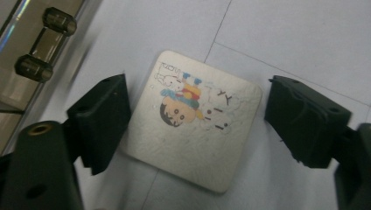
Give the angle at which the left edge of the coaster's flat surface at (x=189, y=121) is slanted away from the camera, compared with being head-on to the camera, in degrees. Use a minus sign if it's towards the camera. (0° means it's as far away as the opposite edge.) -2
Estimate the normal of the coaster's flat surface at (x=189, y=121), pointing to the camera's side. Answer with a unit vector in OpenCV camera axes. [0.01, -0.10, -0.99]
